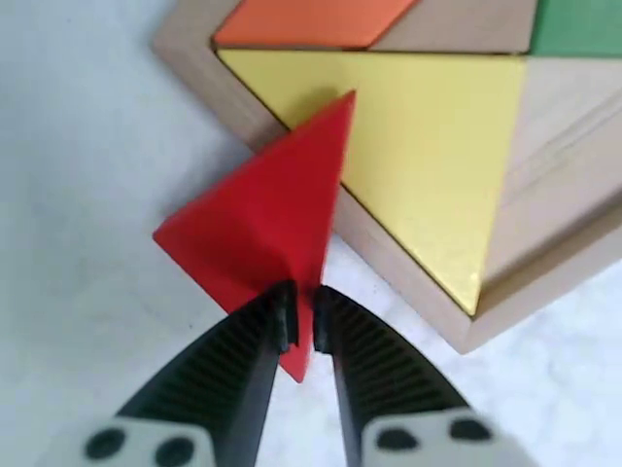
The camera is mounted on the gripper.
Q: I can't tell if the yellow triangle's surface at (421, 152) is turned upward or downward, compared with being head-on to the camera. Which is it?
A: down
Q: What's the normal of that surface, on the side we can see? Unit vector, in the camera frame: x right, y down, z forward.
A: (-0.07, 0.42, -0.90)
